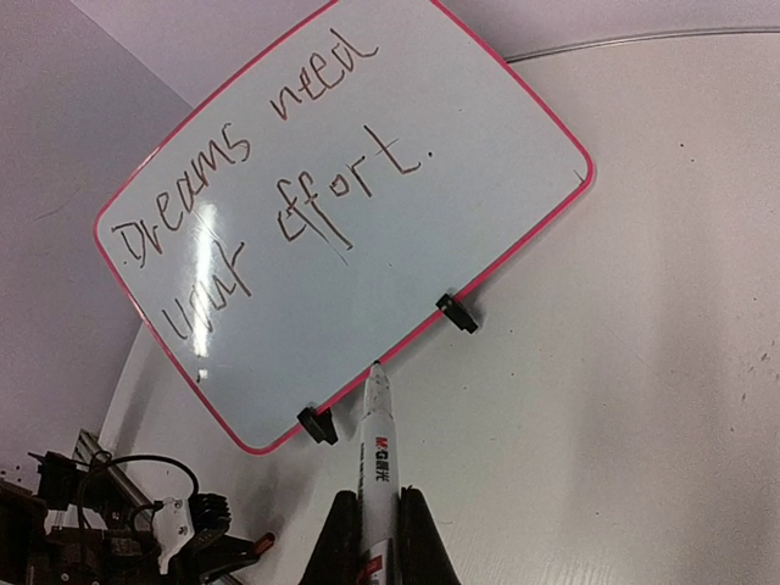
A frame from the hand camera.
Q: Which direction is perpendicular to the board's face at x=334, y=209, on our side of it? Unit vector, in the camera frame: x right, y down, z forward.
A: (-0.04, 0.02, -1.00)
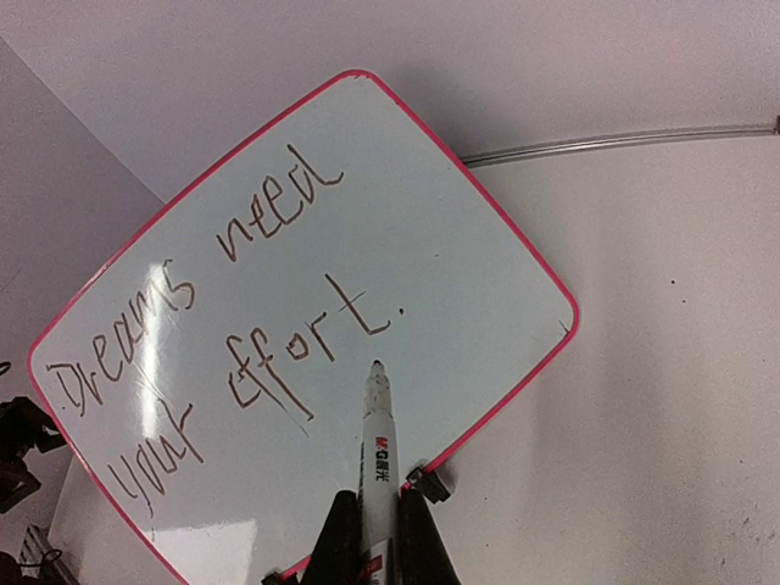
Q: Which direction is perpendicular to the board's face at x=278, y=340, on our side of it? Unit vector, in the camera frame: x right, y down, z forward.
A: (0.08, -0.11, -0.99)
